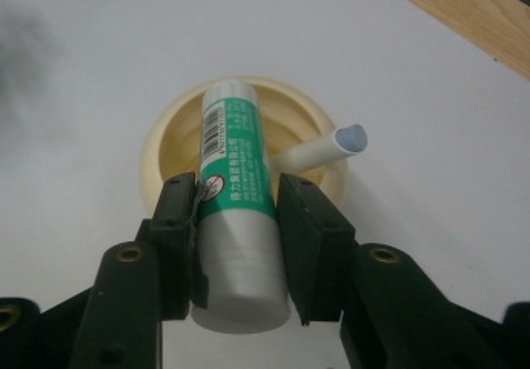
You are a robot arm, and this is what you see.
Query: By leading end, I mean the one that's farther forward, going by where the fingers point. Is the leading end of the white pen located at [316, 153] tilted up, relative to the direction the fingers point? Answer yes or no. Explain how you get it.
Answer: Ends: left [270, 168]; right [367, 135]
Axis, right to left (right, down, forward): (-0.73, 0.22, 0.65)
Fingers: (-0.18, -0.31, 0.93)
Result: No.
